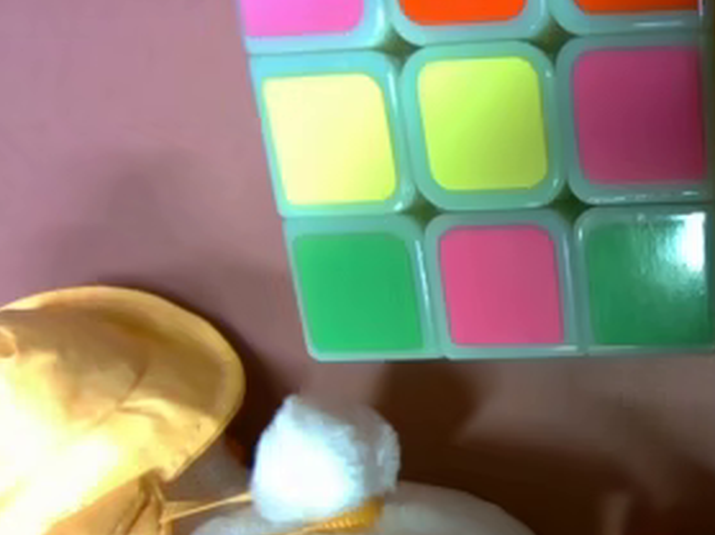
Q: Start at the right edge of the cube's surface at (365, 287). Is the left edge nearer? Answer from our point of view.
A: no
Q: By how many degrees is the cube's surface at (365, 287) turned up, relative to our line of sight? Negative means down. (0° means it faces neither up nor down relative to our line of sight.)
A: -12
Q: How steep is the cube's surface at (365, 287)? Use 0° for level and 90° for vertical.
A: 5°
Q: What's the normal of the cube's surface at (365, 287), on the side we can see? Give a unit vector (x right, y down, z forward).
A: x=-0.42, y=0.17, z=-0.89
